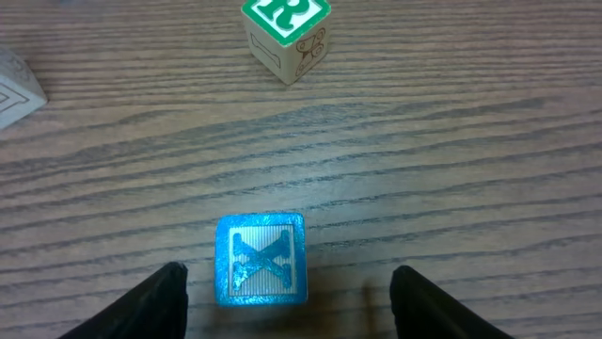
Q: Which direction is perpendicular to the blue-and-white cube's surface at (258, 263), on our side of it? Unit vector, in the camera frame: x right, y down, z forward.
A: (0.02, -0.27, -0.96)
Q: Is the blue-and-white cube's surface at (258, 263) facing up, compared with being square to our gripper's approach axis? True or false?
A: True
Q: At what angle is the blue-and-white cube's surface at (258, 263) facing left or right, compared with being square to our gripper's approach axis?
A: 1 degree right
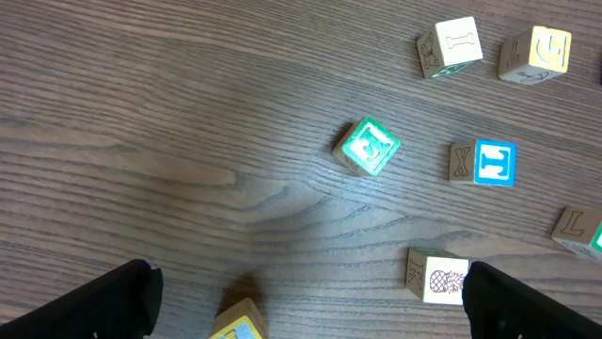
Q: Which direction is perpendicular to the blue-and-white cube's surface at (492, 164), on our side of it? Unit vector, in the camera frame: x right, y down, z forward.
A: (0.07, -0.07, -0.99)
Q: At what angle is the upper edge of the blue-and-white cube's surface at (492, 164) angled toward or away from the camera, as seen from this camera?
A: 6 degrees away
